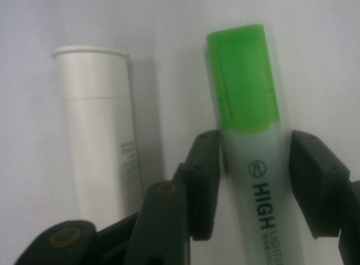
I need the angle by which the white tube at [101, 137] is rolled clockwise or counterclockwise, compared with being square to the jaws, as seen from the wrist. 4° counterclockwise
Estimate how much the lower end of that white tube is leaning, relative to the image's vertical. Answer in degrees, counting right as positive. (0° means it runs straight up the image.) 6
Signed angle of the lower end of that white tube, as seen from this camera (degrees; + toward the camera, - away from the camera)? -5
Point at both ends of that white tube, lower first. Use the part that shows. [111, 226] and [91, 46]
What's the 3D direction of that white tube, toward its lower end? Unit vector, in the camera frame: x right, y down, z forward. x=0.07, y=0.99, z=0.09
